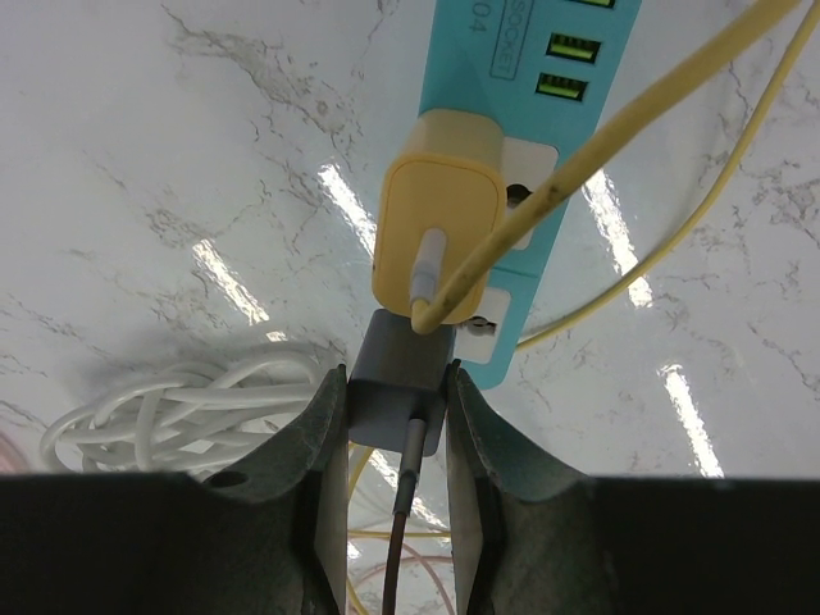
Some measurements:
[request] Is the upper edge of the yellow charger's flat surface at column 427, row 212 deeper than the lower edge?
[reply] No
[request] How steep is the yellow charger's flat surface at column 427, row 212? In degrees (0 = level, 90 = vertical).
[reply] 7°
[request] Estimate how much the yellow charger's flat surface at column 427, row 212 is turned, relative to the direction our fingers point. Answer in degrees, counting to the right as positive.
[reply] -7
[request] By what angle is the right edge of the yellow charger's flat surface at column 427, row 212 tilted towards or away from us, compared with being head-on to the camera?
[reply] Towards us by 4°
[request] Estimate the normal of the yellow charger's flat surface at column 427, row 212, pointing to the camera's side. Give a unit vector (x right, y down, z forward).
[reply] (-0.10, 0.49, -0.87)
